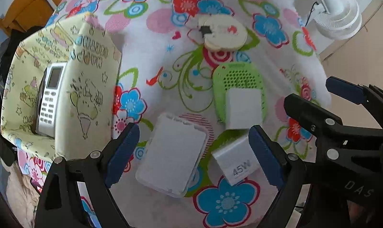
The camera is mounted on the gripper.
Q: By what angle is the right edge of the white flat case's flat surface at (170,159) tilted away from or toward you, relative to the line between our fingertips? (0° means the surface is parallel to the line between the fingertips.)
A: away by 2 degrees
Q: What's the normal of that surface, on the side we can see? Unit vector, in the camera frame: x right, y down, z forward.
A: x=0.04, y=-0.17, z=-0.98
